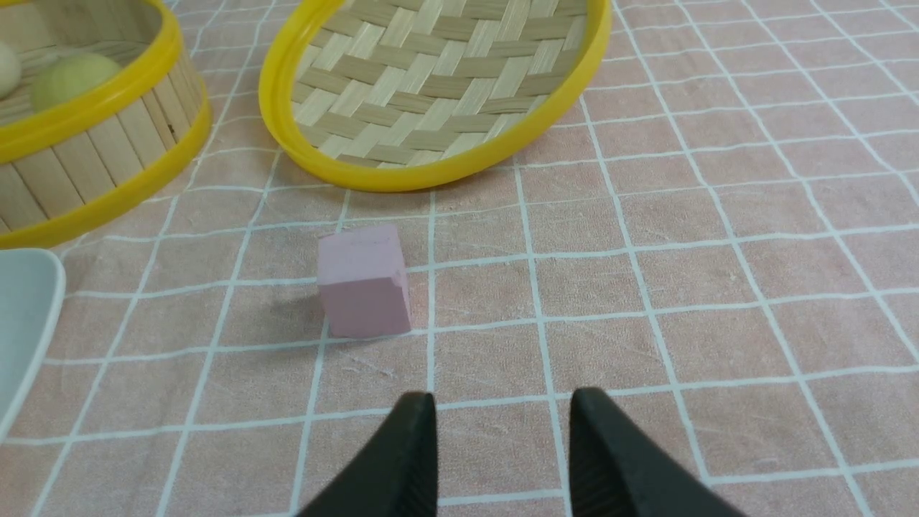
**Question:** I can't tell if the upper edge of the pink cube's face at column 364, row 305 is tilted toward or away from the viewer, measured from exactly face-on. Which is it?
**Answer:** toward the viewer

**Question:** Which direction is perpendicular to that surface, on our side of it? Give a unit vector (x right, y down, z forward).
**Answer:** (0.07, 0.67, -0.74)

